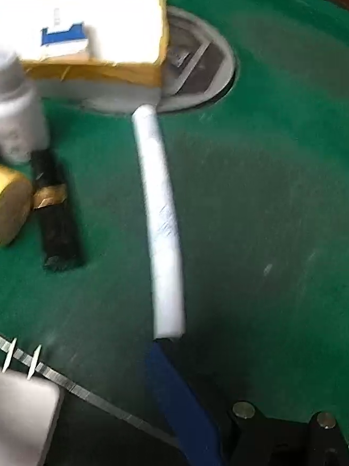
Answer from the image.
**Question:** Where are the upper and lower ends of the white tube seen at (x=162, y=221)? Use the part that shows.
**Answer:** (x=143, y=106) and (x=168, y=339)

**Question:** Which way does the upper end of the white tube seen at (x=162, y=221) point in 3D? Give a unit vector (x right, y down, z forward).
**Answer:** x=-0.10, y=-0.91, z=0.39

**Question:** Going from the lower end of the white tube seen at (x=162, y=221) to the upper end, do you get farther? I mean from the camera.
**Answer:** Yes

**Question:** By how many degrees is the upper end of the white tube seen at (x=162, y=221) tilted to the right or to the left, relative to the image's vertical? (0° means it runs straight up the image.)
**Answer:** 6 deg left

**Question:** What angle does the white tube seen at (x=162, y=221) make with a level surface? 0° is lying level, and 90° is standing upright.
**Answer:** 1 deg

